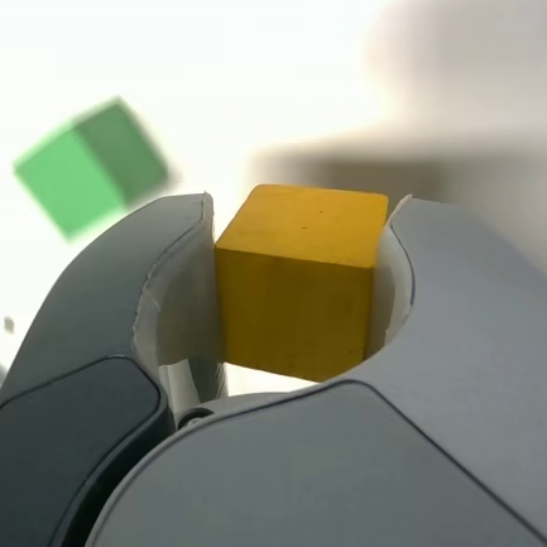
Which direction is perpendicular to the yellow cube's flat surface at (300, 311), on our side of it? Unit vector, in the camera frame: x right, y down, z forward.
[-0.20, 0.54, -0.82]
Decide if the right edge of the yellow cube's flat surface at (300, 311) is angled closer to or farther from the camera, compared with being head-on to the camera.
Closer
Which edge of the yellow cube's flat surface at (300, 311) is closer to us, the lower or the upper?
Upper
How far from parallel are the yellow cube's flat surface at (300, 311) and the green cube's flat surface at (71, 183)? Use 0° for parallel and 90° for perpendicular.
2°
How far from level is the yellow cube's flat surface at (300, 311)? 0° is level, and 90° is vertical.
1°
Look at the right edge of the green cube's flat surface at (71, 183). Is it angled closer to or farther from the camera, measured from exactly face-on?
Closer
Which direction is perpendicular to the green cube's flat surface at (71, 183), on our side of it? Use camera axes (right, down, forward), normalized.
[-0.21, 0.52, -0.83]
